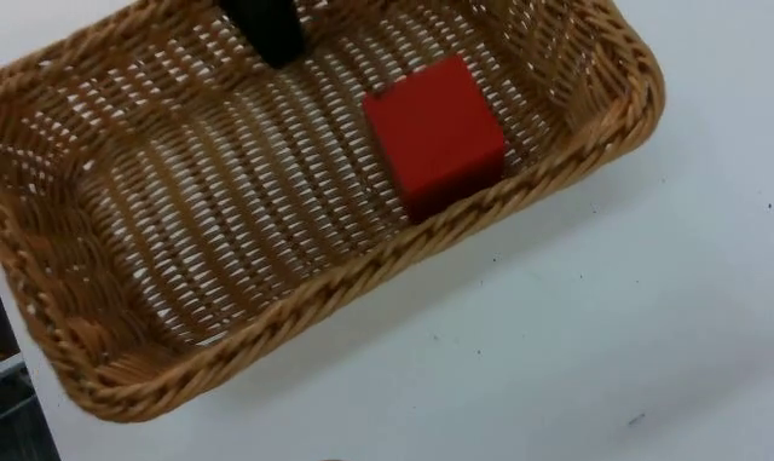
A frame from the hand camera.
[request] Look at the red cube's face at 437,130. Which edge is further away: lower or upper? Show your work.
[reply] Normal (right, down, forward): (-0.16, -0.35, -0.92)
Result: upper
